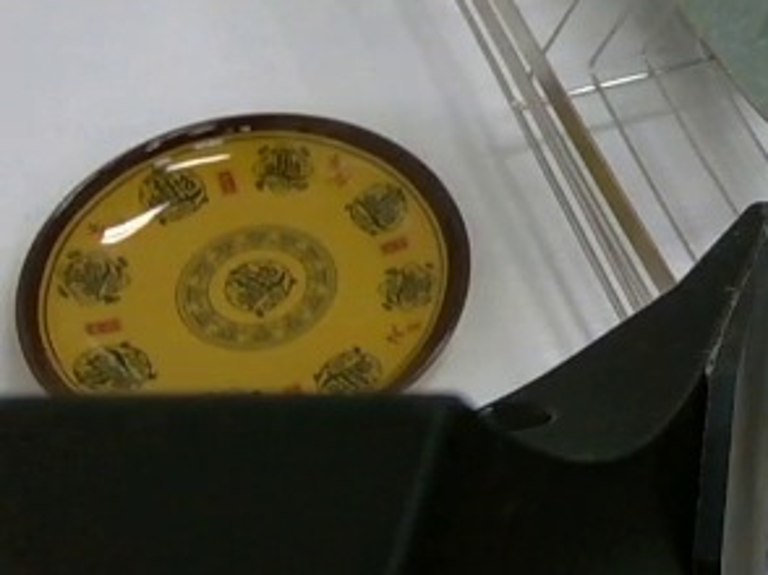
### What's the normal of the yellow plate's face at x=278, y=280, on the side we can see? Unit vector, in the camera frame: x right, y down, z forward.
(-0.01, -0.49, -0.87)

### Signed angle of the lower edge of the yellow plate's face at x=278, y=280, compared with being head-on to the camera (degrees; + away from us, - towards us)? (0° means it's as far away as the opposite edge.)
-30

